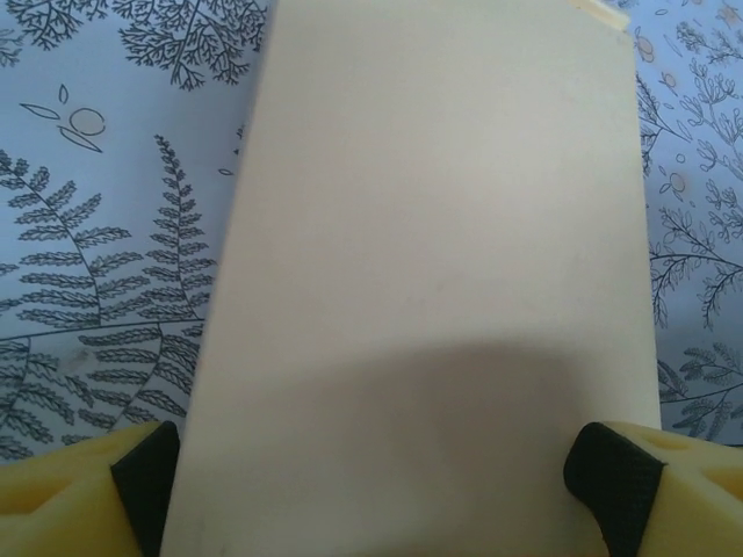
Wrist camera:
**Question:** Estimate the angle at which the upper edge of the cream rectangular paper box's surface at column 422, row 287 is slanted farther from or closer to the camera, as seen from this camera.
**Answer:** farther from the camera by 10 degrees

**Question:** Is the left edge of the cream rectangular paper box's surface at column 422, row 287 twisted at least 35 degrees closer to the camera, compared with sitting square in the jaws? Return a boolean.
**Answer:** false

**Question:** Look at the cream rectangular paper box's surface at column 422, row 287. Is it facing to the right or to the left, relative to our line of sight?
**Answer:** to the right

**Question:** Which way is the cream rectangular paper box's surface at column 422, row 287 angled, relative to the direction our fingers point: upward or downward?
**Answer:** upward

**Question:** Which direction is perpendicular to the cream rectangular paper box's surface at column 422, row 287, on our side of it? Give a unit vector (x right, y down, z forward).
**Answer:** (0.31, -0.18, -0.93)

